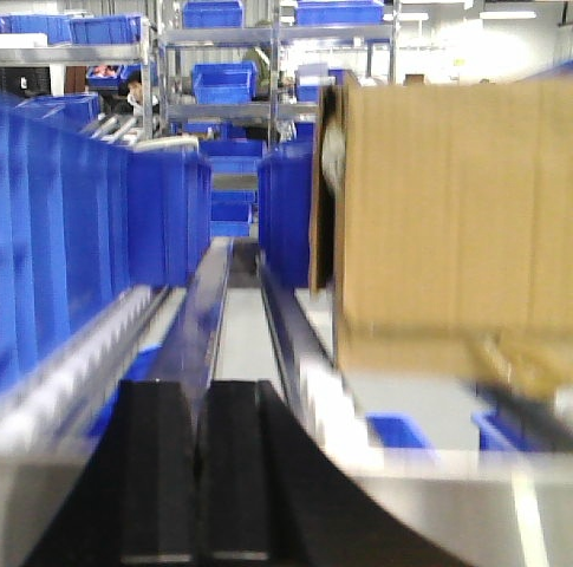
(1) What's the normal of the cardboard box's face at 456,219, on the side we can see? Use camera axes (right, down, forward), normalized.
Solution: x=0.10, y=0.14, z=-0.99
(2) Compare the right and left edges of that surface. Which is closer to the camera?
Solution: Left.
